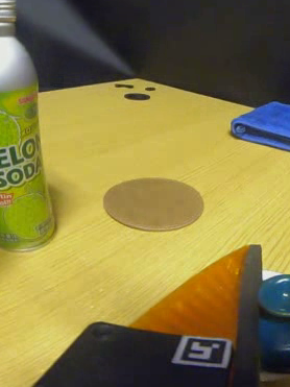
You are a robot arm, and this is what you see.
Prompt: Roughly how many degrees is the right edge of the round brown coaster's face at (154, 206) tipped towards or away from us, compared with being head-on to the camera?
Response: 1 degree away

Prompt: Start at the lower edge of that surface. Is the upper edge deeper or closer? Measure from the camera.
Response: deeper

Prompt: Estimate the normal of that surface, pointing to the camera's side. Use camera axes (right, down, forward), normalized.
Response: [0.01, -0.86, -0.52]

